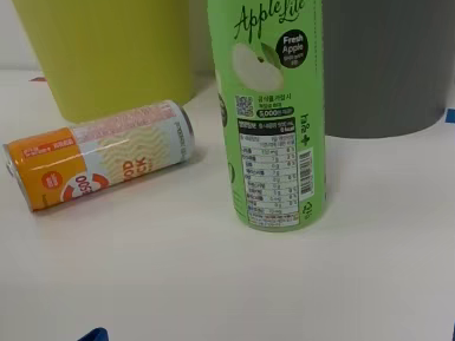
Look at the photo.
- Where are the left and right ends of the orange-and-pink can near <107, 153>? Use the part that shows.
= <16, 185> and <190, 124>
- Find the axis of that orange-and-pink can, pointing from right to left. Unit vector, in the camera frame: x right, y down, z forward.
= (-0.85, 0.35, -0.38)
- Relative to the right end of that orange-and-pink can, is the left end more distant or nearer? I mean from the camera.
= Nearer.
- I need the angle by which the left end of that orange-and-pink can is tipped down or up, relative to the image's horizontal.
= 19° down.
